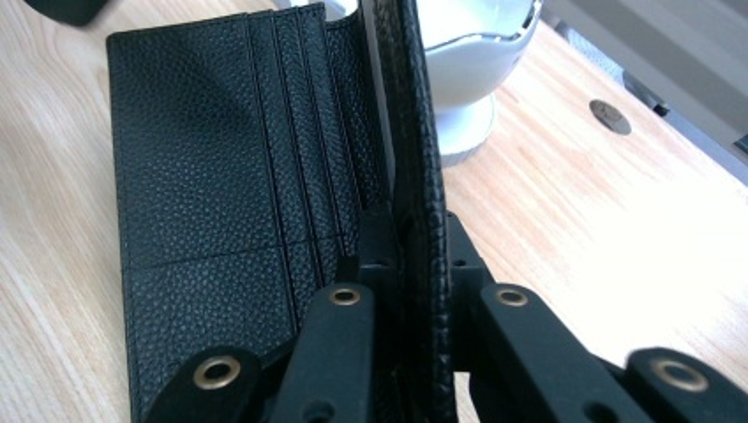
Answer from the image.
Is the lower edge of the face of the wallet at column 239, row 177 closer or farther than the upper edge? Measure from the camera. closer
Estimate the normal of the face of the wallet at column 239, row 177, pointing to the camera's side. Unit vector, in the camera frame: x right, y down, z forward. (0.05, -0.24, -0.97)
